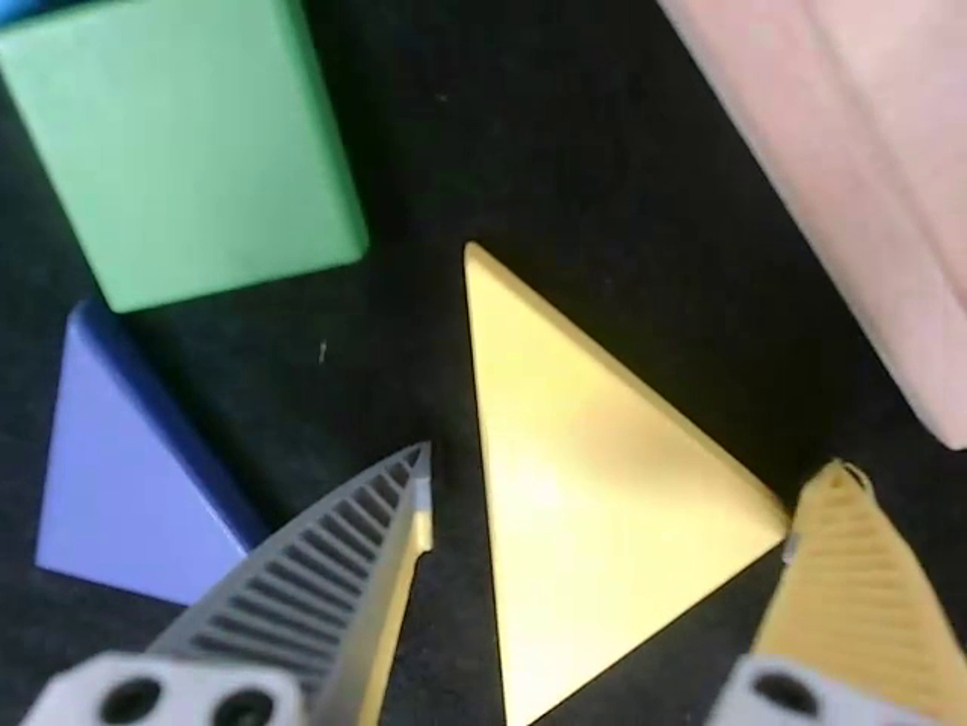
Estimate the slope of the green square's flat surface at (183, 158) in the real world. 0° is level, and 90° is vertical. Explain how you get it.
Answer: Normal (right, down, forward): [0.02, 0.42, -0.91]
Up: [0.04, 0.44, -0.90]
Result: 2 degrees
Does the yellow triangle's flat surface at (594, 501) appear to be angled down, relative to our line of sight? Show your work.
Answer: Normal (right, down, forward): [0.00, 0.43, -0.90]
Result: Yes
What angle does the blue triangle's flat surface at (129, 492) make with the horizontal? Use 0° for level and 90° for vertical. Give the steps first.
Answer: Normal (right, down, forward): [-0.02, 0.43, -0.90]
Up: [0.04, 0.44, -0.90]
Result: 3 degrees
